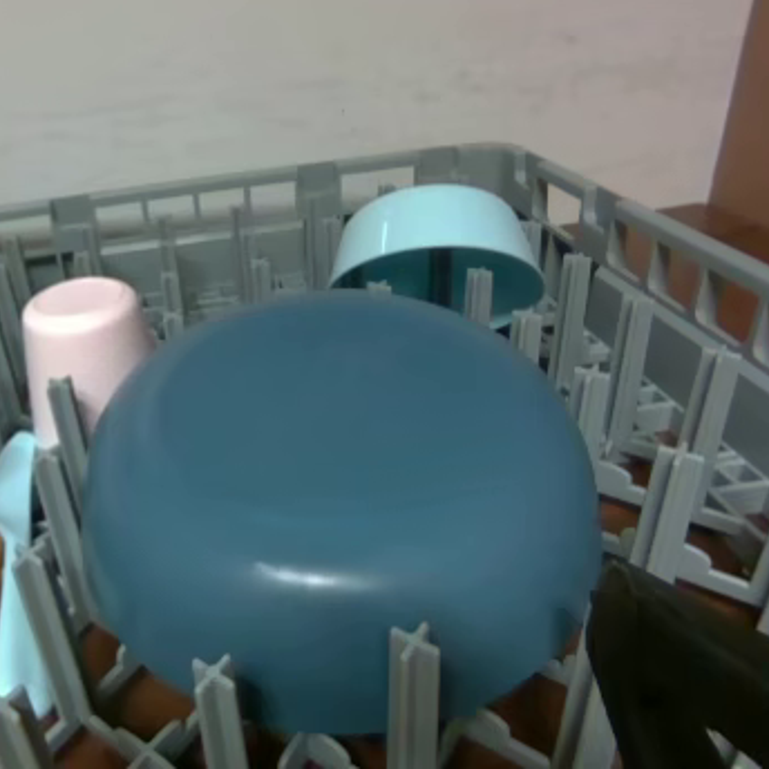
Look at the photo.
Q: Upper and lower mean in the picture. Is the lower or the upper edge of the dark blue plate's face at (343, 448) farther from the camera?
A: The upper edge
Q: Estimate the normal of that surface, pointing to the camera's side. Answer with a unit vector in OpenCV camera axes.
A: [0.01, -0.77, -0.64]
